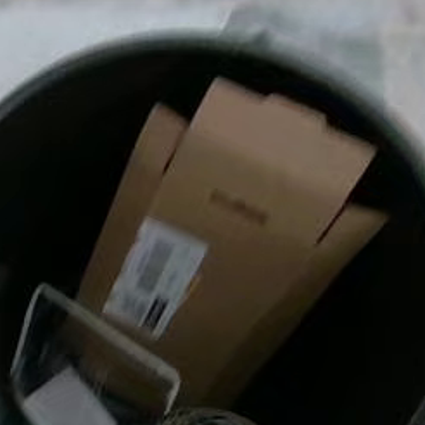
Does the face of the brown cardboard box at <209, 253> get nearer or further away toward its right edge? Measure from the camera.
nearer
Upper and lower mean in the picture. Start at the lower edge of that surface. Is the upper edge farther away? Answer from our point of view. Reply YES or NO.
NO
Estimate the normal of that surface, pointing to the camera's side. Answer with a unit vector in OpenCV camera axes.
x=-0.29, y=0.49, z=-0.82
